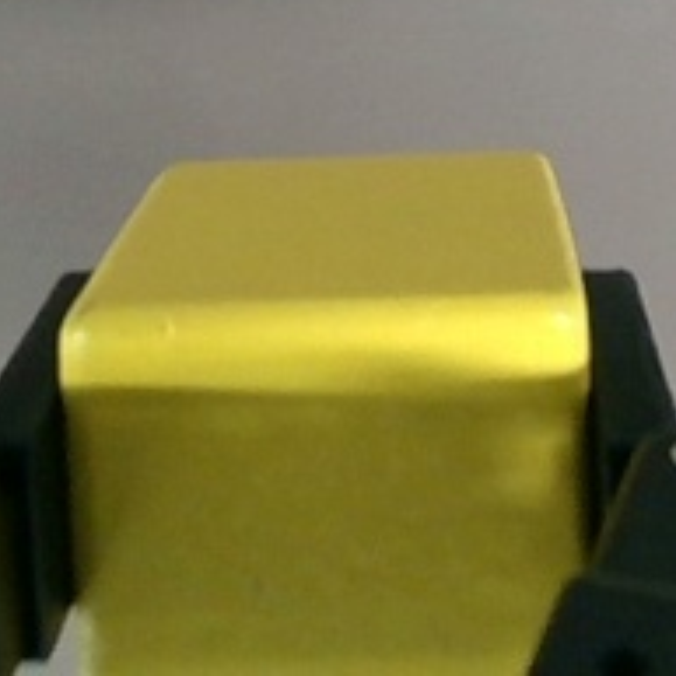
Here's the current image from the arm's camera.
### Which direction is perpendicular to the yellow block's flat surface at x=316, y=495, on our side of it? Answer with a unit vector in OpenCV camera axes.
x=-0.08, y=0.40, z=-0.91

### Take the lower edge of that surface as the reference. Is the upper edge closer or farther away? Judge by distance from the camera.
Closer.

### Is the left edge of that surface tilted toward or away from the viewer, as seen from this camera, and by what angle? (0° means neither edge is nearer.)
6° away from the viewer.

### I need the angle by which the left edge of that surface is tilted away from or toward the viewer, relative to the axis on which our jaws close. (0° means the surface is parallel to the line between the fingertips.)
1° away from the viewer.

